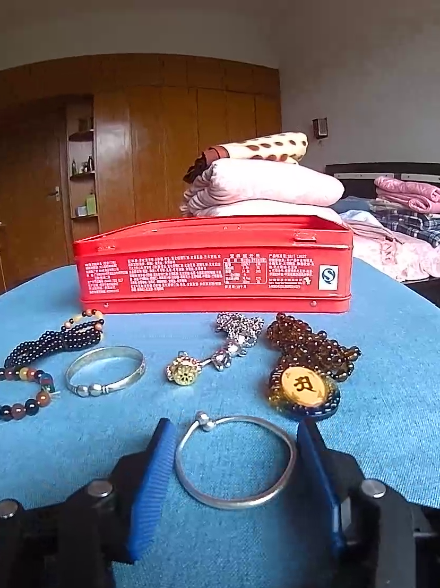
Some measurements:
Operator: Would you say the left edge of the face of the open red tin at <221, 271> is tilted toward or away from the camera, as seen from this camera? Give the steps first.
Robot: Normal (right, down, forward): (-0.14, 0.28, -0.95)
Result: away from the camera
